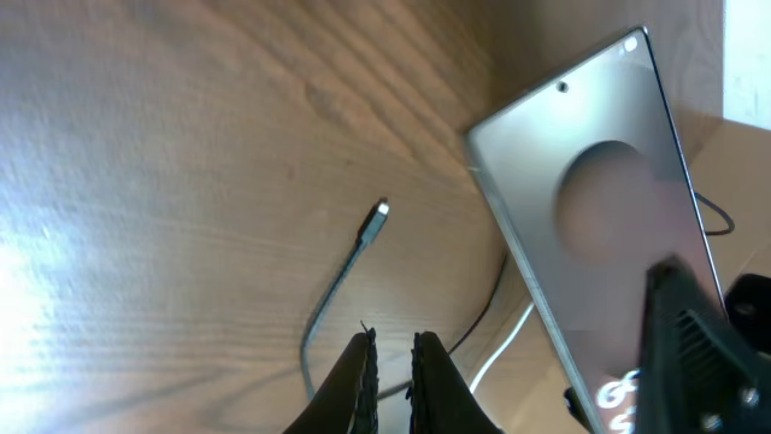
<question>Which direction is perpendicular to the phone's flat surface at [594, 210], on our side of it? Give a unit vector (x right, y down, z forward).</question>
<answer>[0.19, 0.24, -0.95]</answer>
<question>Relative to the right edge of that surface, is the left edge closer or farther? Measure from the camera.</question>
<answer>closer</answer>
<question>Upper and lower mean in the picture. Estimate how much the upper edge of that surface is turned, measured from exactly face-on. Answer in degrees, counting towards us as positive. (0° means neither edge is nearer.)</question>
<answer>17</answer>
